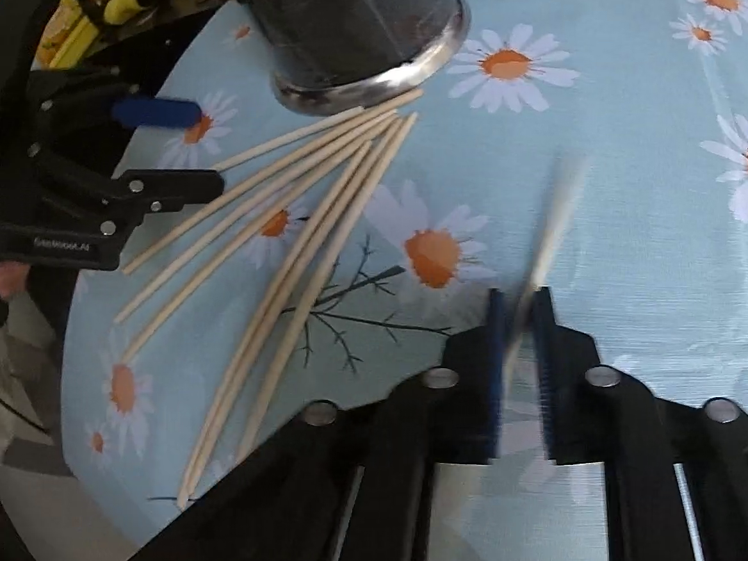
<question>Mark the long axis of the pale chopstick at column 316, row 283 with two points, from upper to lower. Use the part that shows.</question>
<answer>column 415, row 113 and column 241, row 461</answer>
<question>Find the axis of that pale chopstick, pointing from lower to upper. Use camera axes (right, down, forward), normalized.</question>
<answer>x=0.46, y=-0.88, z=0.10</answer>
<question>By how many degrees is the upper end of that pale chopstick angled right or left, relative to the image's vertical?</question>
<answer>Right by 27 degrees</answer>
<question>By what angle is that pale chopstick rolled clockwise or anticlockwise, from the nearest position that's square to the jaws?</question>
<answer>Clockwise by 27 degrees</answer>
